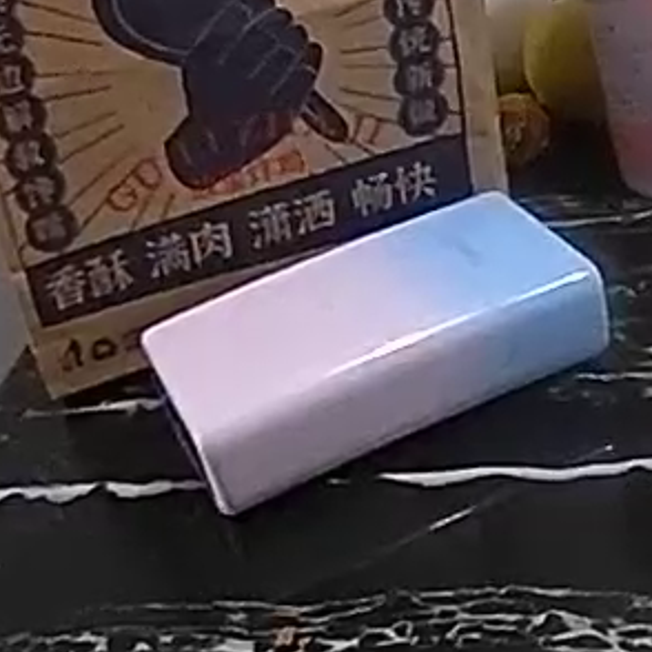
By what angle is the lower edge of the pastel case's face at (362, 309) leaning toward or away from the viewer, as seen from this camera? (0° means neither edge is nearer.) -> 57° toward the viewer
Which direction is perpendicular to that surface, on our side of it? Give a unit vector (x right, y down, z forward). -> (-0.23, -0.81, -0.54)
